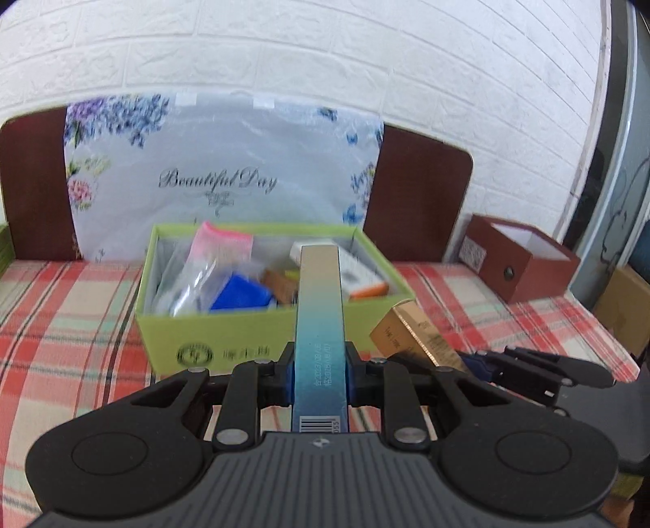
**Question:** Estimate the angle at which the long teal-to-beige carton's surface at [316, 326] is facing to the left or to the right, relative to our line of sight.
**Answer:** right by 5 degrees

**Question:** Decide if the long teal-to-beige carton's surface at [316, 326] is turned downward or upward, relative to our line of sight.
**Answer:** up

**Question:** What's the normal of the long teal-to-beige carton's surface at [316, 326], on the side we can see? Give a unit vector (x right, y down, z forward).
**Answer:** (0.08, -0.75, -0.65)

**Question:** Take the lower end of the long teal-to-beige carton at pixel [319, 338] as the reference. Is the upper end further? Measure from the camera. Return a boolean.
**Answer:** true

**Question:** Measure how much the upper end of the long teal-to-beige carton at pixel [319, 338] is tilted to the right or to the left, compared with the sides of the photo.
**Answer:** right by 1 degree

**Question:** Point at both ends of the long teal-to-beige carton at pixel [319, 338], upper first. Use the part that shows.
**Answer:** [322, 242] and [317, 433]

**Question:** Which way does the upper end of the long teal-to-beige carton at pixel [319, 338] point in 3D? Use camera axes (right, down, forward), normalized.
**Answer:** (0.01, -0.67, 0.74)

